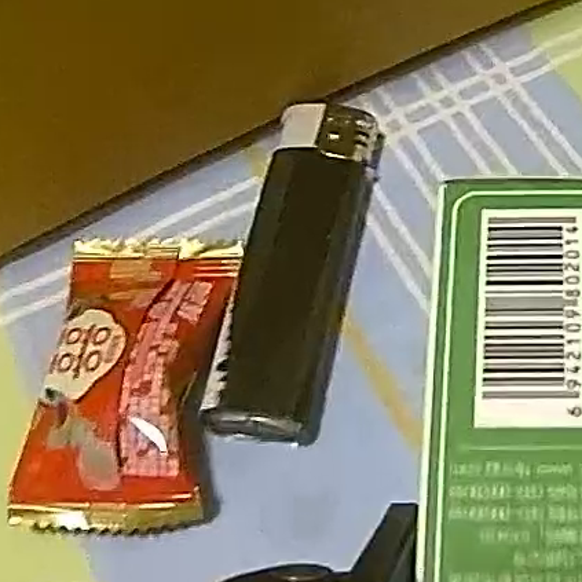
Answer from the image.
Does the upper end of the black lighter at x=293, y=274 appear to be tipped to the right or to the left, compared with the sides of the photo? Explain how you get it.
Ends: upper x=333, y=103; lower x=258, y=446
Result: Right
